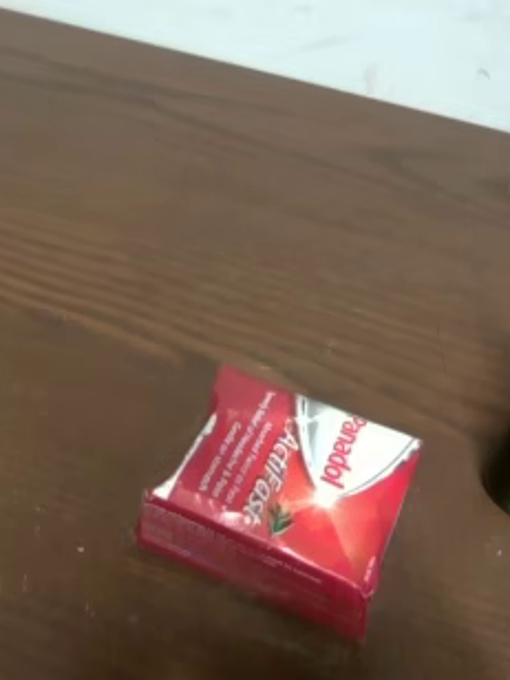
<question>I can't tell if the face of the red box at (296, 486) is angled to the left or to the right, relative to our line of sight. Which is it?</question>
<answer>right</answer>
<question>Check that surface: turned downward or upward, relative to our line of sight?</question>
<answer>up</answer>
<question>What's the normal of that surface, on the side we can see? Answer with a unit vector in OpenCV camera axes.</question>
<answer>[0.11, -0.62, -0.78]</answer>
